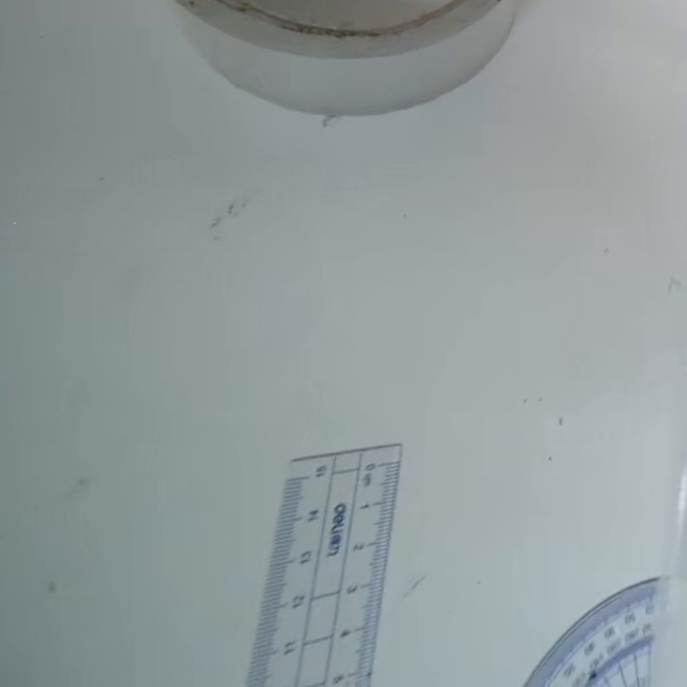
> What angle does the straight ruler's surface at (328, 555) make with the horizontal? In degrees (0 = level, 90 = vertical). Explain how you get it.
Normal (right, down, forward): [-0.09, -0.14, -0.99]
Up: [-0.10, -0.13, -0.99]
Result: 0°
